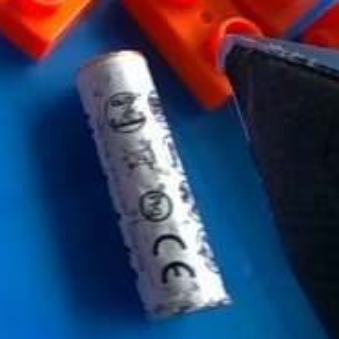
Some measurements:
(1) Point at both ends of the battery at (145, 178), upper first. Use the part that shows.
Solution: (105, 54) and (188, 313)
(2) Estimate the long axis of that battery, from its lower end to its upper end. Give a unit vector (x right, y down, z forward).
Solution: x=-0.28, y=-0.93, z=0.23
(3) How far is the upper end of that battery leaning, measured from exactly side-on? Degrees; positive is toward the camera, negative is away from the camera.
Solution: -14
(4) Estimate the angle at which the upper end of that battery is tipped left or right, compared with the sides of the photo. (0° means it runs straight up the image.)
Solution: left by 18 degrees
